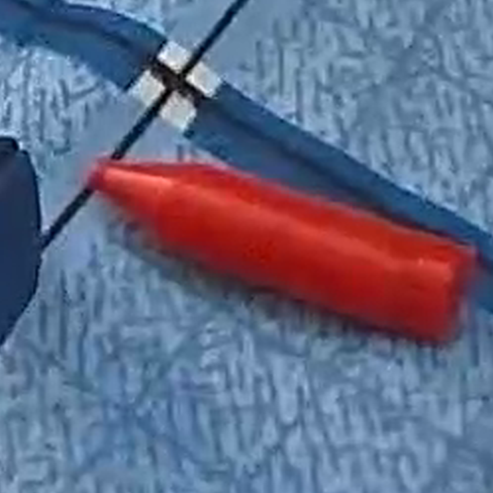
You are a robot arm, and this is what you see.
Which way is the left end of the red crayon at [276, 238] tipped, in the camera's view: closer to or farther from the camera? Farther from the camera.
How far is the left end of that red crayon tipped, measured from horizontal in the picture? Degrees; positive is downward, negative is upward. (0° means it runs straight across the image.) -19
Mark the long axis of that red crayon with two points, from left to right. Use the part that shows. [90, 171] and [464, 300]
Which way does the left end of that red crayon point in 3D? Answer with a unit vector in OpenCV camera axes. (-0.88, -0.32, 0.35)
